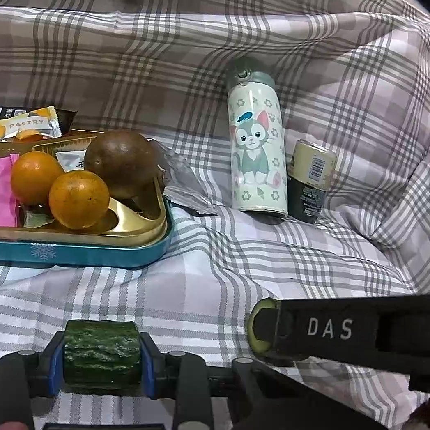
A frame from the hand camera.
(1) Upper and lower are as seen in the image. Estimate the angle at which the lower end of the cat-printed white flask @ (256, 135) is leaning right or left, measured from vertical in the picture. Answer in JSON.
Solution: {"direction": "right", "degrees": 4}
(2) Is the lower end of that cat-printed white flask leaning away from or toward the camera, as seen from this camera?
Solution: toward
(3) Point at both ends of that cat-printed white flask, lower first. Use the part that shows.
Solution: (257, 215) and (247, 57)
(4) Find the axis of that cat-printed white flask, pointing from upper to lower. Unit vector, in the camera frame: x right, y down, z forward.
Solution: (-0.06, 0.99, -0.16)
